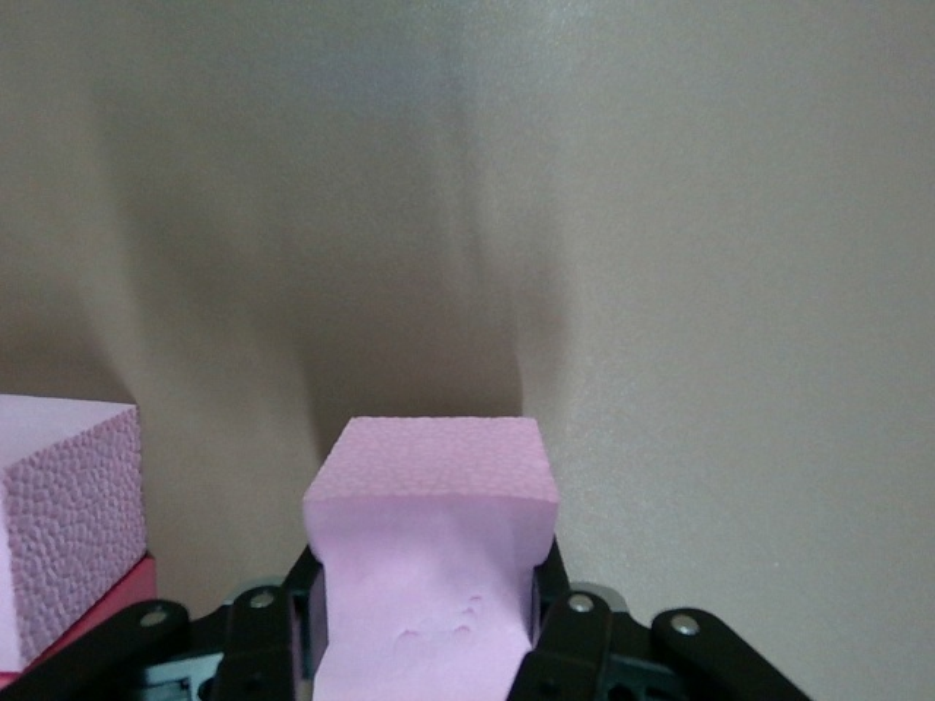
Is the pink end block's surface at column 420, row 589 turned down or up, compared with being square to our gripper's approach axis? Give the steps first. Normal (right, down, forward): x=0.03, y=0.22, z=-0.97
Fingers: x=0.01, y=-0.08, z=1.00
Result: down
